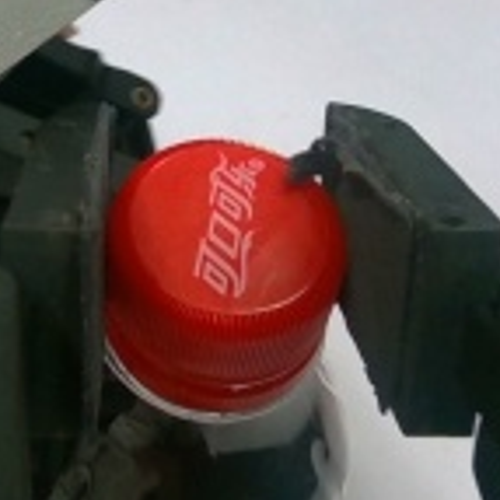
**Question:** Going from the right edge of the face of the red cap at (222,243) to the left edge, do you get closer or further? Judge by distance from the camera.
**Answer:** closer

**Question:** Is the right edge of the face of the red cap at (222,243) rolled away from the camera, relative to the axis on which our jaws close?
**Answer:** yes

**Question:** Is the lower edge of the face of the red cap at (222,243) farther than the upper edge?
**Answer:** no

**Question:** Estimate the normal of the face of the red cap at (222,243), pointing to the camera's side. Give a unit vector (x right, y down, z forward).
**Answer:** x=0.28, y=-0.58, z=-0.76

